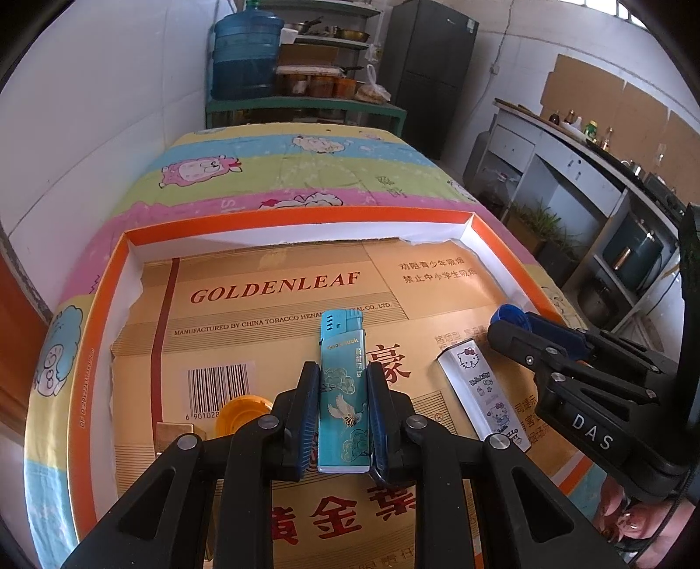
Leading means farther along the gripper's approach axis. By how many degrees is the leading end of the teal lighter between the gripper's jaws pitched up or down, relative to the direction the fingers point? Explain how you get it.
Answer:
Ends: upper 342,309; lower 343,473
Axis, lower to upper (right, down, forward): (-0.02, -0.74, 0.67)
Fingers: (-0.03, -0.21, 0.98)
Result: Up by 36 degrees.
